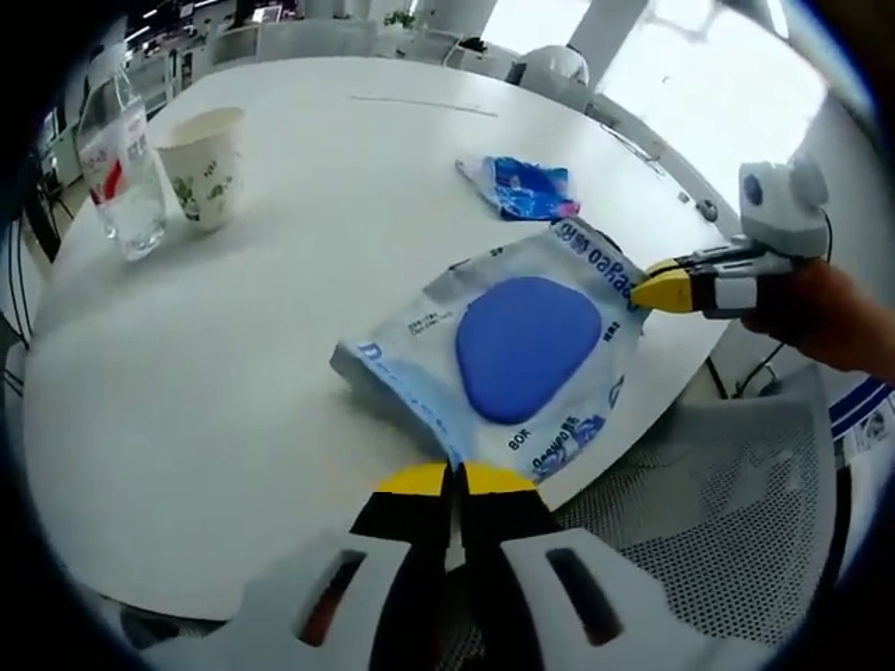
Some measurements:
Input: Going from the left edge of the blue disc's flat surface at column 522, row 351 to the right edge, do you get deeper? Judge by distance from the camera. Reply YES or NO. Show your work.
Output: Normal (right, down, forward): x=0.22, y=-0.44, z=-0.87
Result: YES
